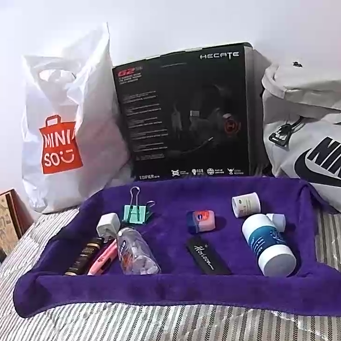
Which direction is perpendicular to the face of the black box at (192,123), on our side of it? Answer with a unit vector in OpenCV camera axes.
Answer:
[-0.33, 0.41, -0.85]
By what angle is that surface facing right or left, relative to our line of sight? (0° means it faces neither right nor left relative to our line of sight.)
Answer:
left by 17°
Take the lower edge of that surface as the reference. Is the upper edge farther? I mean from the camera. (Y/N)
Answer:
N
